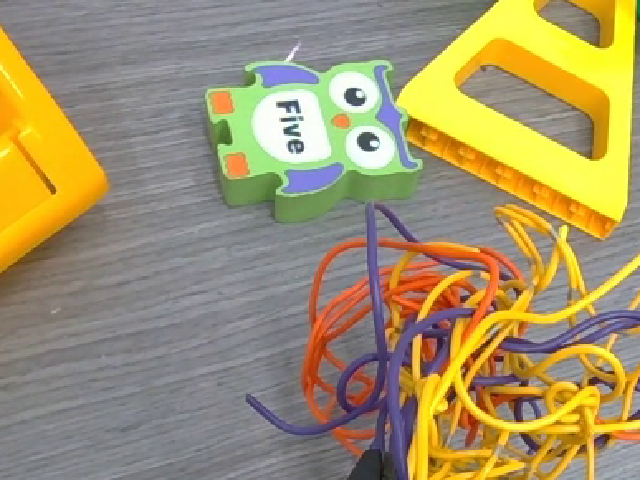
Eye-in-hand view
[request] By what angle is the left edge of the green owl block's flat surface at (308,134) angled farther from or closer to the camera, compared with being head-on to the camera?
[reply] closer by 5°
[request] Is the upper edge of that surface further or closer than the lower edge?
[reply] further
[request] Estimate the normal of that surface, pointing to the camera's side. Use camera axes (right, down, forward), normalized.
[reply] (0.08, -0.47, -0.88)
